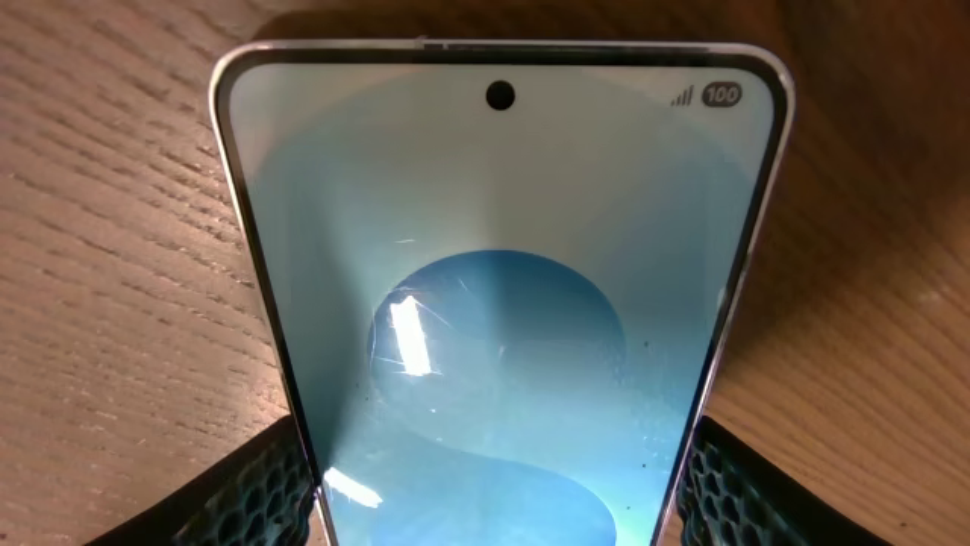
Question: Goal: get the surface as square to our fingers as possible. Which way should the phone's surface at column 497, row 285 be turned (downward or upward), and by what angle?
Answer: turn it 3 degrees up

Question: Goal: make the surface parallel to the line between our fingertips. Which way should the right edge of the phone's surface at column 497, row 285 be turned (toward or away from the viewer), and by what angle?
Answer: turn it 1 degree away from the viewer

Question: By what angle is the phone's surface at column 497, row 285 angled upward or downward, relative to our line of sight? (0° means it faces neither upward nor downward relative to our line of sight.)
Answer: 30 degrees down

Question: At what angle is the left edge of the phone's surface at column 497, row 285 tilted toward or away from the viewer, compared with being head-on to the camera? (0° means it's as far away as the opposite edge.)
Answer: 0 degrees

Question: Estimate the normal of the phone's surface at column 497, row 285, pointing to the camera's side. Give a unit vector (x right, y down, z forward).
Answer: (-0.03, 0.48, -0.88)

